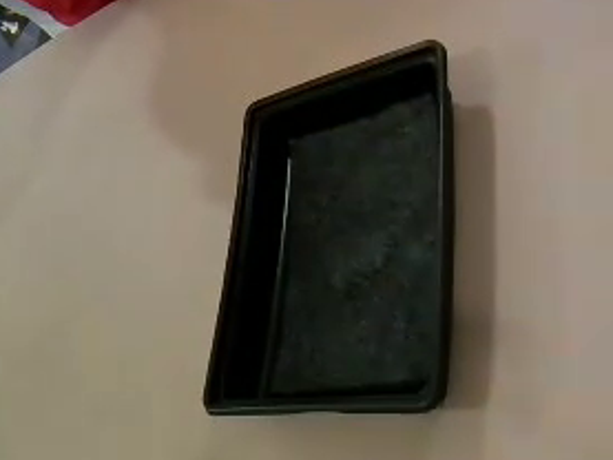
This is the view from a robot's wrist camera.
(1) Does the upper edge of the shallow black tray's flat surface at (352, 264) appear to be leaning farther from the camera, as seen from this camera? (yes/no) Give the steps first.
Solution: Normal (right, down, forward): [-0.60, -0.43, -0.67]
Result: yes
